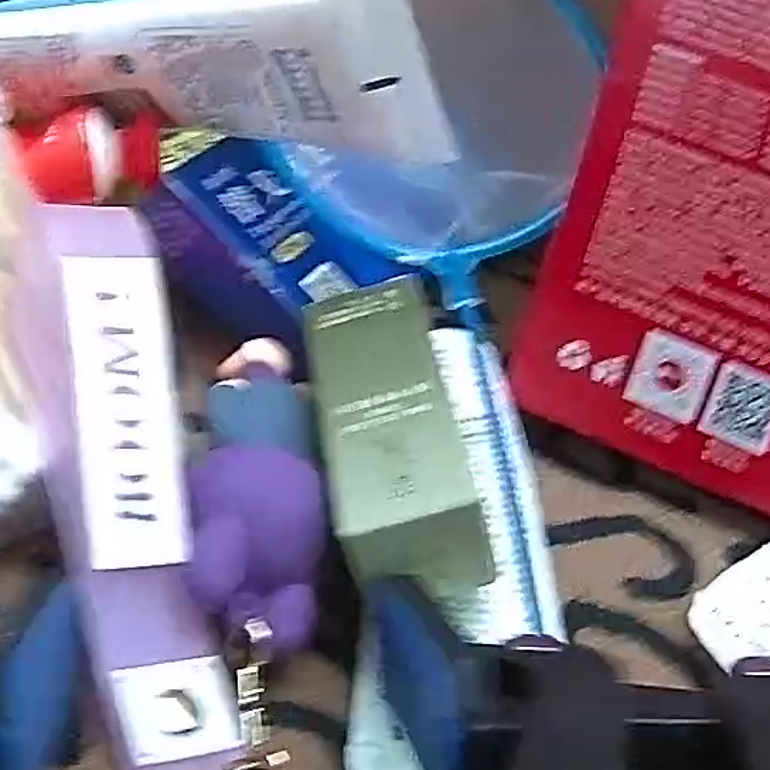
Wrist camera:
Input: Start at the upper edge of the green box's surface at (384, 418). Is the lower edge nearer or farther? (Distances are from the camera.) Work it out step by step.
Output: Normal (right, down, forward): (-0.14, -0.72, -0.67)
Result: nearer
